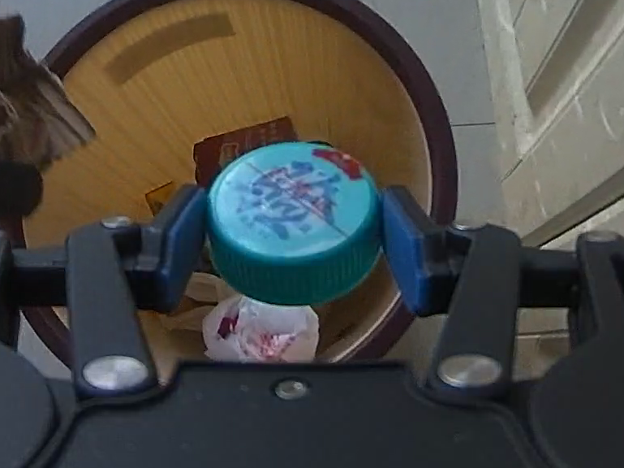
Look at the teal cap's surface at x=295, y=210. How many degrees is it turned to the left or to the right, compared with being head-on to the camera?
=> To the left by 6°
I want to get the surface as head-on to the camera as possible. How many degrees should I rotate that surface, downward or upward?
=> Turn it downward by 43°
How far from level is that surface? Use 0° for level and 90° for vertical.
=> 31°
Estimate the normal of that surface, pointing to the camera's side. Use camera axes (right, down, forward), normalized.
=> (-0.05, -0.65, -0.76)
